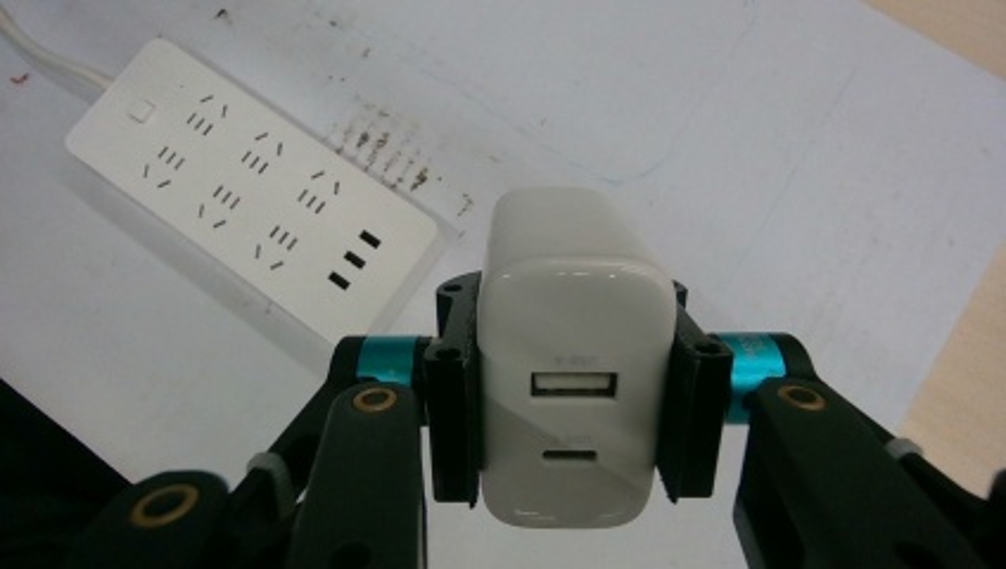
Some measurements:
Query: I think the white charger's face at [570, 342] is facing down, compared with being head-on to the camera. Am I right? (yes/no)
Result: Yes
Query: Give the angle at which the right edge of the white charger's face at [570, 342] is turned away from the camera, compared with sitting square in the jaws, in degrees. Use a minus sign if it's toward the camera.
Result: 0
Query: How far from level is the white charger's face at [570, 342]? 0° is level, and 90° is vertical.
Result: 29 degrees
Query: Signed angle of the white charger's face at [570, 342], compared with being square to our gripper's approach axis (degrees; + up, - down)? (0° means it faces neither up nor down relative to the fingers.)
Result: -1
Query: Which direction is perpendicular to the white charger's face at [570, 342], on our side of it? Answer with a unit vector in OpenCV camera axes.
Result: (0.01, 0.32, -0.95)
